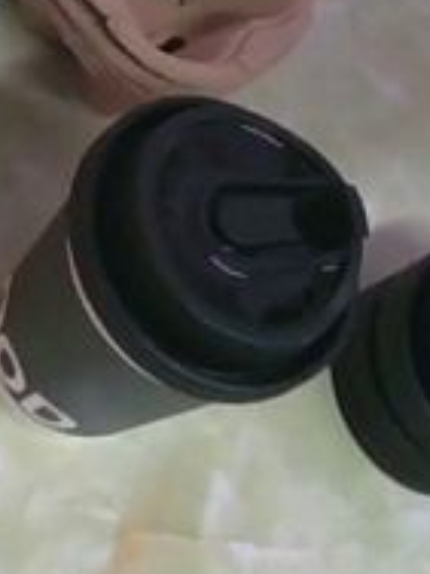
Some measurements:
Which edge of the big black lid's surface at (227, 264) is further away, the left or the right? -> right
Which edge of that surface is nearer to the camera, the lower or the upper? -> lower
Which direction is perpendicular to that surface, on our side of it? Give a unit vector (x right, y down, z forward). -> (0.50, -0.35, -0.79)
